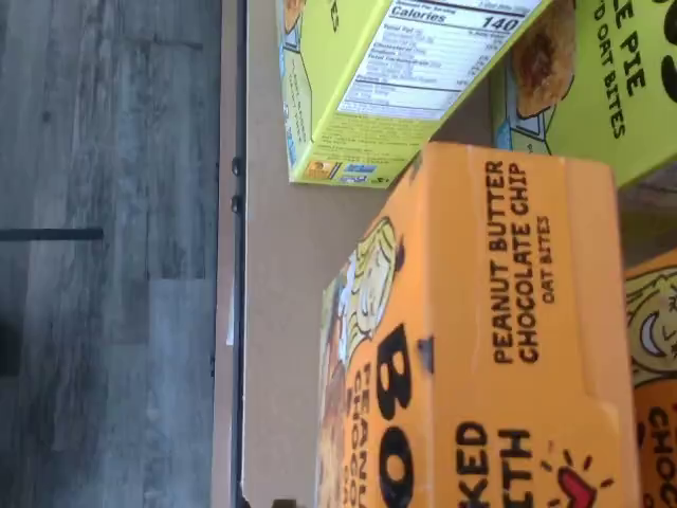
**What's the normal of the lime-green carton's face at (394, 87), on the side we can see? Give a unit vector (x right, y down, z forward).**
(0.04, 0.96, -0.29)

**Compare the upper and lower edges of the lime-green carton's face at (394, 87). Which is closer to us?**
The upper edge

